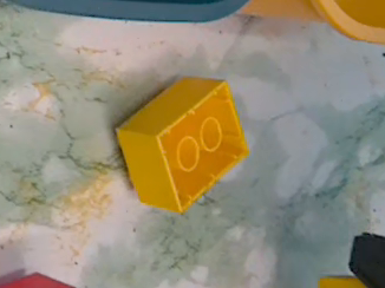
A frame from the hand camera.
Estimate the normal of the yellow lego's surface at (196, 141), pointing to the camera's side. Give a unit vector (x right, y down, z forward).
[0.80, 0.12, -0.59]
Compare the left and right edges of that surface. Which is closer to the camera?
Left
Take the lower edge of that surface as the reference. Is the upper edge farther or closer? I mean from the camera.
Closer
